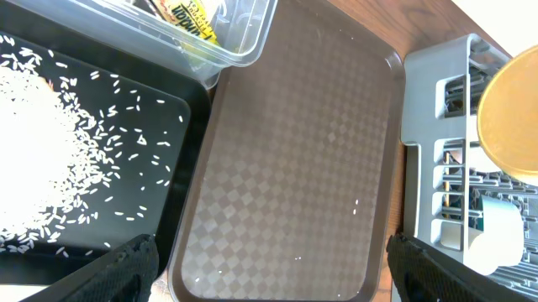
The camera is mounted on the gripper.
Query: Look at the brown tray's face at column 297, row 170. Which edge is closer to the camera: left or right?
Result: The left edge
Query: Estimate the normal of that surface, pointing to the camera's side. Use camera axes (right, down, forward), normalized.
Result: (0.48, -0.06, -0.87)
